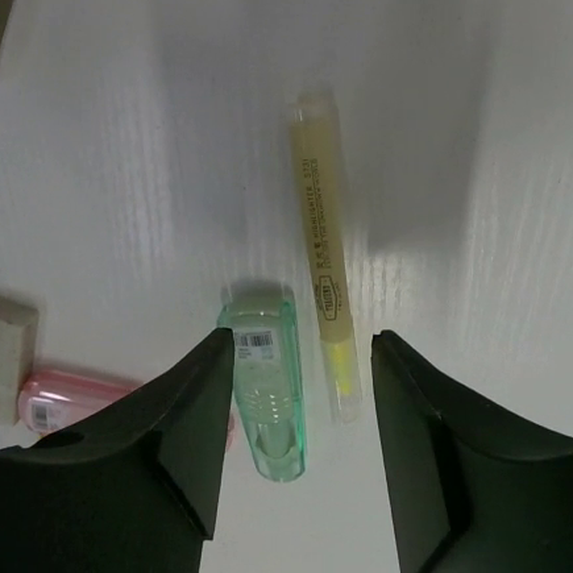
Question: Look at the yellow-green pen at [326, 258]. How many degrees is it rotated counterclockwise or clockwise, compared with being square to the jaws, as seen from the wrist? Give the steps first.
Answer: Ends: upper [305, 93]; lower [347, 422]
Axis, lower to upper (right, down, forward): (-0.15, -0.88, -0.45)
Fingers: (0.02, -0.78, 0.62)
Result: counterclockwise by 8 deg

